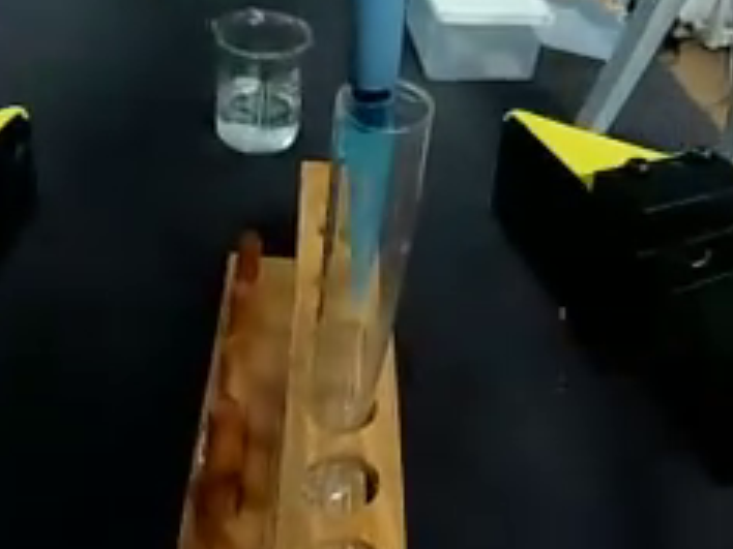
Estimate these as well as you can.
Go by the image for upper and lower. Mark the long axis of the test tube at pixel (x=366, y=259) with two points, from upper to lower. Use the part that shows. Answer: (x=385, y=83) and (x=339, y=430)
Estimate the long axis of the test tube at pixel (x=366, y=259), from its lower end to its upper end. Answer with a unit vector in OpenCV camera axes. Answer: (0.07, -0.66, -0.75)
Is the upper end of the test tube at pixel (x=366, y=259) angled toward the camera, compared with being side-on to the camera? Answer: Yes.
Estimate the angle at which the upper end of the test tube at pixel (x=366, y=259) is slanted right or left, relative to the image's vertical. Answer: Right by 7 degrees.
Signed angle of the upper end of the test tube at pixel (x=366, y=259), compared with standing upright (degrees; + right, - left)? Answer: -3
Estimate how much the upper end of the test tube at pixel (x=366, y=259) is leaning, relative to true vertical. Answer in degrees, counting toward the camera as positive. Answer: 1
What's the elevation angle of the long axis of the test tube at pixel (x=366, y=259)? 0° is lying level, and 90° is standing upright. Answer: 86 degrees.
